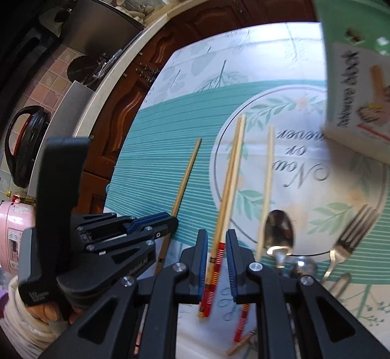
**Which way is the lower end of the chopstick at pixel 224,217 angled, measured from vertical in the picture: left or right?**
left

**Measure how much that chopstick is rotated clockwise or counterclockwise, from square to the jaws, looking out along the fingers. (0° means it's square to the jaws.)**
12 deg clockwise

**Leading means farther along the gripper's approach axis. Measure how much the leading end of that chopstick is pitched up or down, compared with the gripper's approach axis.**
64 deg up

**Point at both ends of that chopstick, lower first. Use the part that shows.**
202,318 and 242,114

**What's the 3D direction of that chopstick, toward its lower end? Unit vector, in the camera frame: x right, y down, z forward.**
[-0.22, 0.95, -0.22]

